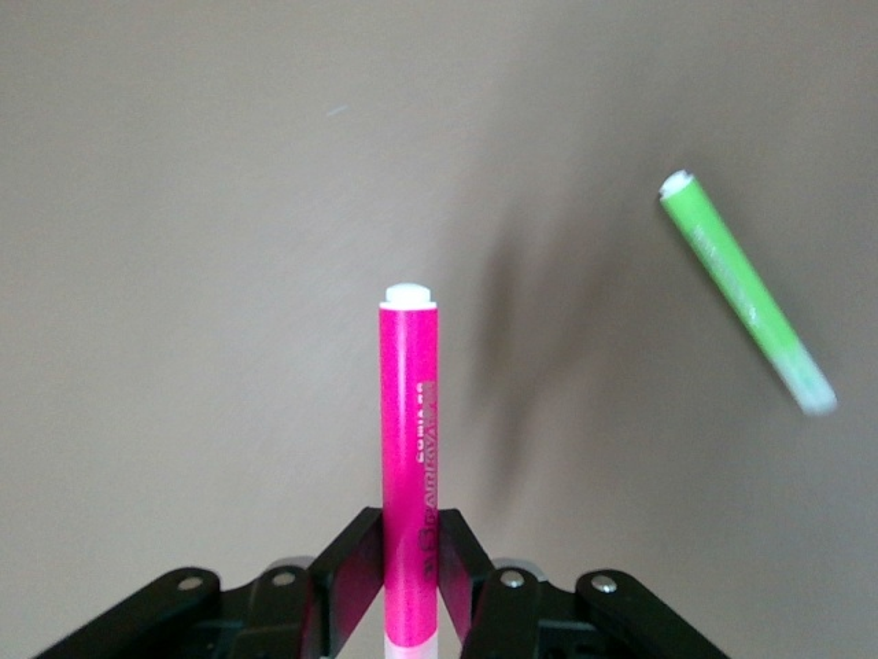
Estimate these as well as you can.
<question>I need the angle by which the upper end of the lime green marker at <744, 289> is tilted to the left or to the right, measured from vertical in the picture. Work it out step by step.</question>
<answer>Ends: upper <668, 177>; lower <827, 413>
Result: 34° left</answer>
